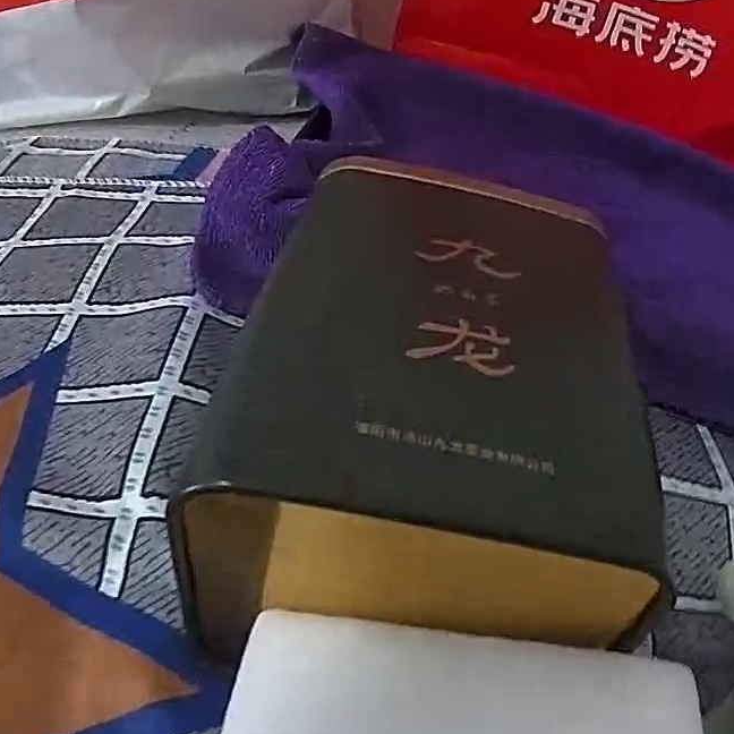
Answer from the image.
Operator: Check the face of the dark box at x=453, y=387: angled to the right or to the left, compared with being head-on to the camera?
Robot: to the right
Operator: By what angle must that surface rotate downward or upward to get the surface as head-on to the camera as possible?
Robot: turn it downward by 49 degrees
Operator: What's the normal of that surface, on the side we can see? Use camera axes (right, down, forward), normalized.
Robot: x=0.14, y=-0.75, z=-0.64
